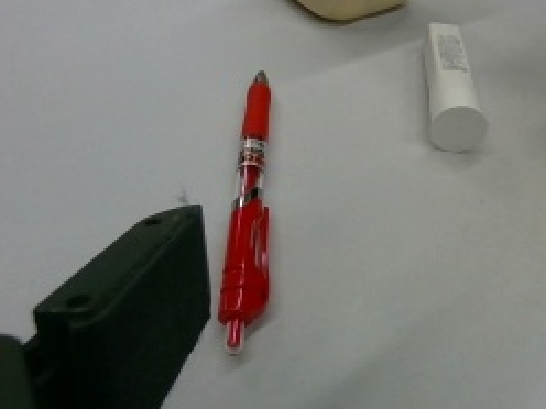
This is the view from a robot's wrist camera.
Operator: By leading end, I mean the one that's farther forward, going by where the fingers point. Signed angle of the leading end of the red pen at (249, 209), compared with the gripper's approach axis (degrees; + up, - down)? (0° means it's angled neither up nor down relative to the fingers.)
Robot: 31
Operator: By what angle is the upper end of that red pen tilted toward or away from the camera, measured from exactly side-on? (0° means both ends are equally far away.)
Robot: Away by 44 degrees.
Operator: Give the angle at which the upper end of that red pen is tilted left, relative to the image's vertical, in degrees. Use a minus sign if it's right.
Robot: -4
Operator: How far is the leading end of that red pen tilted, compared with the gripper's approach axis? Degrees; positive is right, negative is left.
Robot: -7
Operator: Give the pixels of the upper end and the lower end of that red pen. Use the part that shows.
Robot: (259, 71) and (239, 350)
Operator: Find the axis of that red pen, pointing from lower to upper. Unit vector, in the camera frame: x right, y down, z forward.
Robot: (0.02, -0.76, 0.65)
